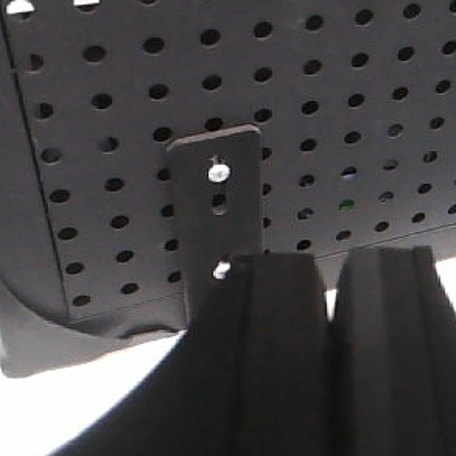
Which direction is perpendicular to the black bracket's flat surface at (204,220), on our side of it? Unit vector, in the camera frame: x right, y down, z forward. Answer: x=0.25, y=0.67, z=-0.70
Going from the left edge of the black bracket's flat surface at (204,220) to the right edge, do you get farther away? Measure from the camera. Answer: yes
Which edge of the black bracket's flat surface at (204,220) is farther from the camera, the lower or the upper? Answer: lower
